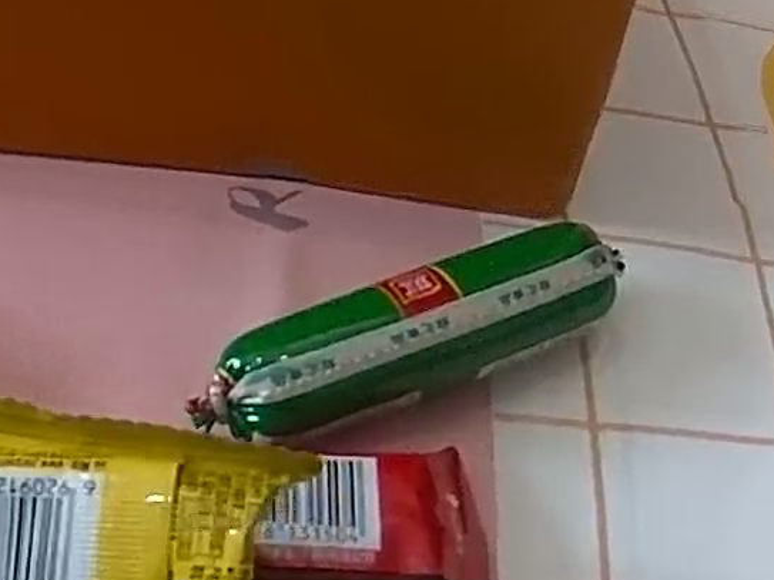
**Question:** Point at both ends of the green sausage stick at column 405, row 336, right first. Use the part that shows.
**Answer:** column 621, row 262 and column 188, row 410

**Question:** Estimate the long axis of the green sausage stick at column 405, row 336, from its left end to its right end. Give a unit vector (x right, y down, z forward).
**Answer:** [0.88, -0.29, 0.37]

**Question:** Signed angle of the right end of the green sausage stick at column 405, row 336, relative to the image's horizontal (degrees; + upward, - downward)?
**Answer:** 19

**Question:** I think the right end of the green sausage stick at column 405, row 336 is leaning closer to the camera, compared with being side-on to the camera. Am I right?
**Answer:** No

